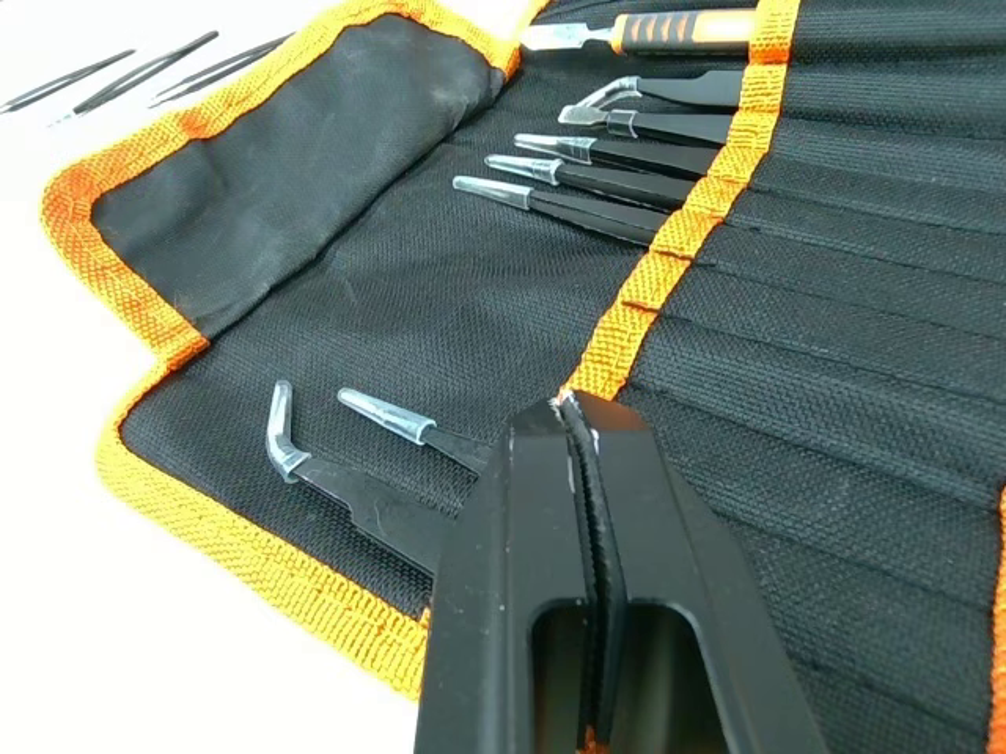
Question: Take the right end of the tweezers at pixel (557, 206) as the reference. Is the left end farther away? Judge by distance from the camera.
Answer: yes

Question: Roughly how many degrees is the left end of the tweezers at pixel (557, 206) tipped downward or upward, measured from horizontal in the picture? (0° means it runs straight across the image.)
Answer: 14° upward

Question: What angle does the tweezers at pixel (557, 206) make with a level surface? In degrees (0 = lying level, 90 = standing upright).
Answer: 3°

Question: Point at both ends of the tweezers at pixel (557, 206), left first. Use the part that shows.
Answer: (453, 180) and (662, 232)

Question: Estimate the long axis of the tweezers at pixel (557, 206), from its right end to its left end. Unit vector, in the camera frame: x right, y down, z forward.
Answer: [-0.81, -0.34, 0.47]

